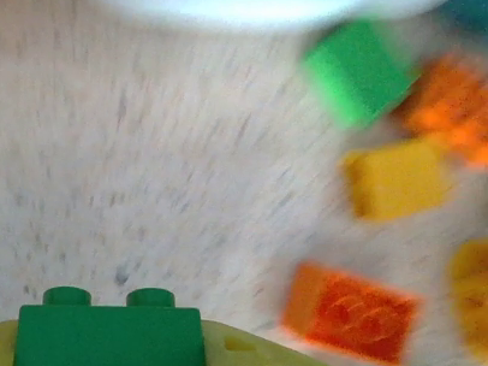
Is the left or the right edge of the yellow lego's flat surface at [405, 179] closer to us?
left
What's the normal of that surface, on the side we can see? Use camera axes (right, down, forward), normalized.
x=0.41, y=0.06, z=-0.91
